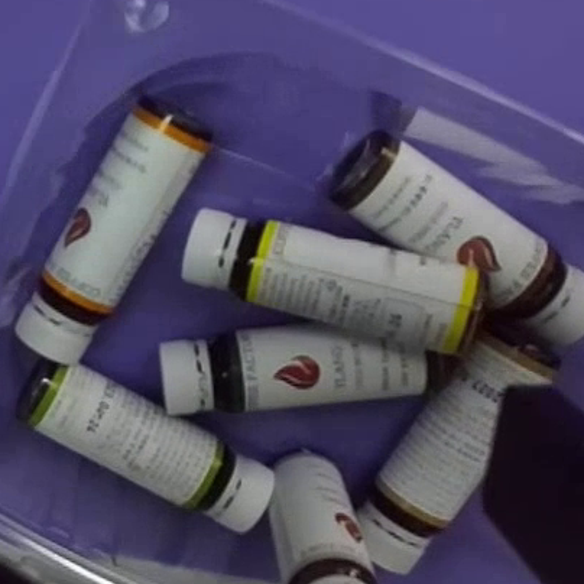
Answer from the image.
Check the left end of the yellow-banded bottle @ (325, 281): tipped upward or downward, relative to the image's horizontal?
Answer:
up
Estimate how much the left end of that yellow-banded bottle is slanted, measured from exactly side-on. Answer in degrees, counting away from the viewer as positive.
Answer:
0
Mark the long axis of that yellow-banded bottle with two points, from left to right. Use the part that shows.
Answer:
(185, 241) and (475, 324)
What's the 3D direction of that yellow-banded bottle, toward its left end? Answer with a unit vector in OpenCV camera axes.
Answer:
x=-0.96, y=-0.29, z=0.03
